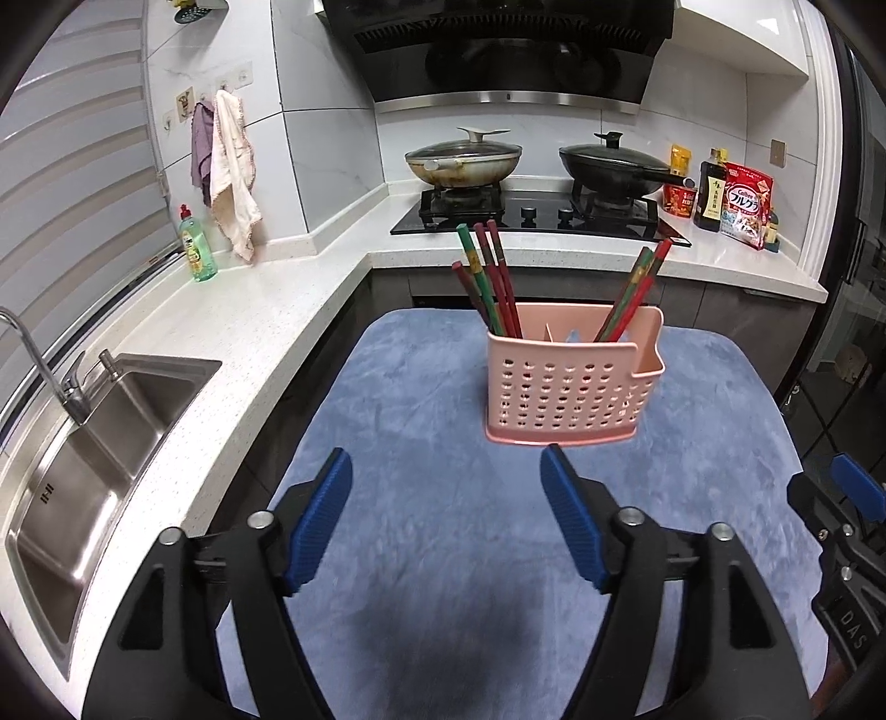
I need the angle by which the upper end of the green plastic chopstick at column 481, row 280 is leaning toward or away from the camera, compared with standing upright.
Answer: 0 degrees
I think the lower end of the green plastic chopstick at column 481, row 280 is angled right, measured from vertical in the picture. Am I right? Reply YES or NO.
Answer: YES
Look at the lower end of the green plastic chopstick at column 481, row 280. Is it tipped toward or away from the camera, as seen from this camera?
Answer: Away
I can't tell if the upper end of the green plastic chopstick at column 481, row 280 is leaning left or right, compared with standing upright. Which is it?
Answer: Left
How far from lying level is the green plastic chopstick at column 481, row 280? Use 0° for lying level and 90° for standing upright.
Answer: 73 degrees
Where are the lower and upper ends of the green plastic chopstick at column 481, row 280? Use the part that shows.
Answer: column 501, row 336 and column 460, row 224
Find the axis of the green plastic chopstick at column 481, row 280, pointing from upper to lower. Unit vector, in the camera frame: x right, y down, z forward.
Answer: (0.36, 0.73, 0.58)
